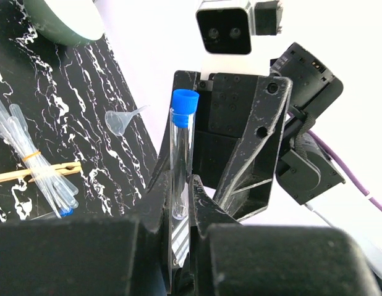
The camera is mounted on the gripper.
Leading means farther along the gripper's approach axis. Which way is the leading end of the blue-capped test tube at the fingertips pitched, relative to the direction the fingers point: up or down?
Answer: Up.
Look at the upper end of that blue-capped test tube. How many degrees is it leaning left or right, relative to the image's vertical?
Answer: Right by 2 degrees.
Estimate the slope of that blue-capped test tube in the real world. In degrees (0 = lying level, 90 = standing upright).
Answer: 32 degrees.
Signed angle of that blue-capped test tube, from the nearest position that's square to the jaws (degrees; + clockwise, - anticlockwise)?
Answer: 1
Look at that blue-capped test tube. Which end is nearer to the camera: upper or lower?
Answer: Upper.
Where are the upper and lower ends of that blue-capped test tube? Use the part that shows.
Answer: (182, 89) and (179, 219)
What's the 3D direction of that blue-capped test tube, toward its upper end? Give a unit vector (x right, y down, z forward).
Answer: (0.05, -0.86, -0.50)
